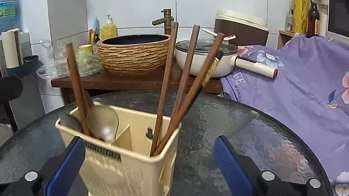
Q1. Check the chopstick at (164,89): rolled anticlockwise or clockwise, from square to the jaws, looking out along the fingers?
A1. clockwise

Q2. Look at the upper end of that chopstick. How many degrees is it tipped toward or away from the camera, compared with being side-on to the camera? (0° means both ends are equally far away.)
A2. 3 degrees toward the camera

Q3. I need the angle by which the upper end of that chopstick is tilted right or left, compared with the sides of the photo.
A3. 10 degrees right

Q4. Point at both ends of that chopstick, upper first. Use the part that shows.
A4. (175,22) and (152,155)

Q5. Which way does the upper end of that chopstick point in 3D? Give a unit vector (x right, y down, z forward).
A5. (0.18, -0.98, -0.08)

